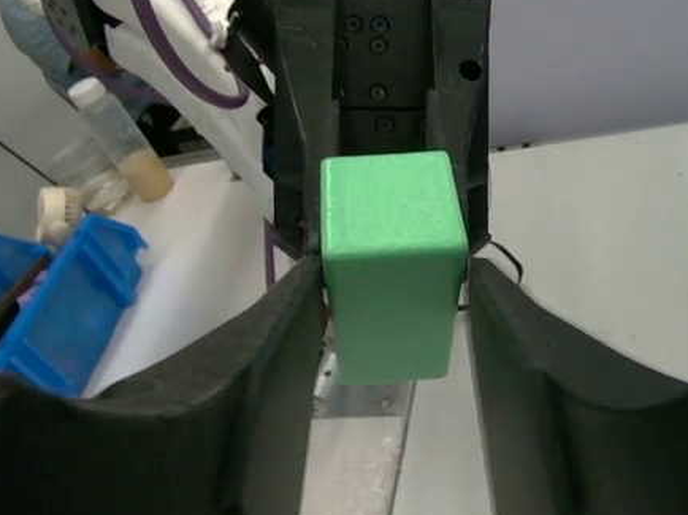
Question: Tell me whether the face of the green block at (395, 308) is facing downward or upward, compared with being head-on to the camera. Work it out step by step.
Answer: Normal (right, down, forward): [0.01, 0.68, -0.73]
Result: down

